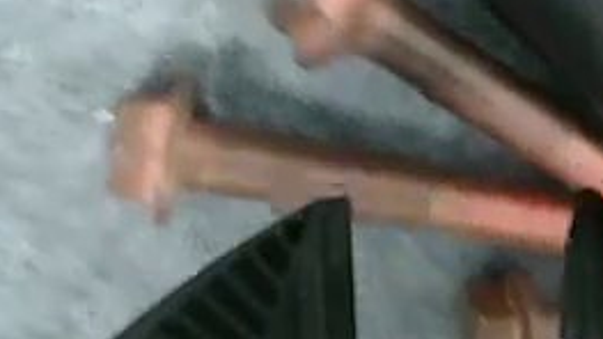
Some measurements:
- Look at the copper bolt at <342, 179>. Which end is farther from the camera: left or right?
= right
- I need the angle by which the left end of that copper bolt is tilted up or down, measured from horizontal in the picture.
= 11° up
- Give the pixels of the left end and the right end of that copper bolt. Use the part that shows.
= <111, 136> and <569, 222>
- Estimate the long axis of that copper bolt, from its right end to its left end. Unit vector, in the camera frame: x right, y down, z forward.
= [-0.96, -0.19, -0.19]
